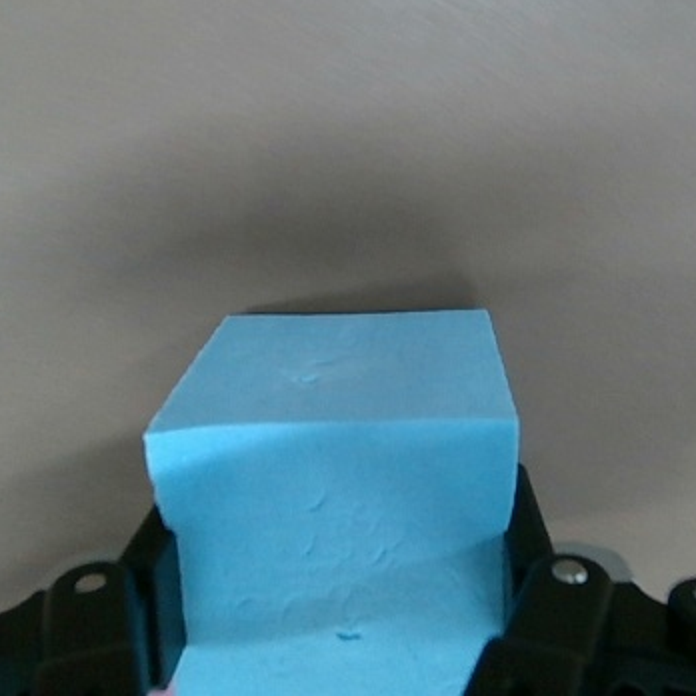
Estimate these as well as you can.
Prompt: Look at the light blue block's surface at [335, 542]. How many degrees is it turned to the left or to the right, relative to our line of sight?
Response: Left by 5°.

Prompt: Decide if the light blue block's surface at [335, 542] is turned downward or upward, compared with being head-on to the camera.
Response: Down.

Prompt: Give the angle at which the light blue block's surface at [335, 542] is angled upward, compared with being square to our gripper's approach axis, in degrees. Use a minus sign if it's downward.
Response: -3

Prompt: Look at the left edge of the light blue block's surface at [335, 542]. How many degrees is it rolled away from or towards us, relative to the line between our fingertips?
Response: Away by 1°.

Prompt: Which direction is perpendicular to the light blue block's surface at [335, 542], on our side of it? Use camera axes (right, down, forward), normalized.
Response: (-0.07, 0.32, -0.94)

